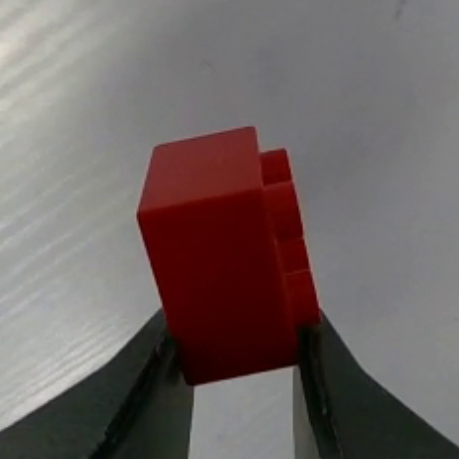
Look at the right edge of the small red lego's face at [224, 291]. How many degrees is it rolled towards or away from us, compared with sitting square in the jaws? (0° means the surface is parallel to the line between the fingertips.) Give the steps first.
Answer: Normal (right, down, forward): (-0.02, 0.36, -0.93)
Line between the fingertips: (1.00, 0.01, -0.07)
Result: 2 degrees away.
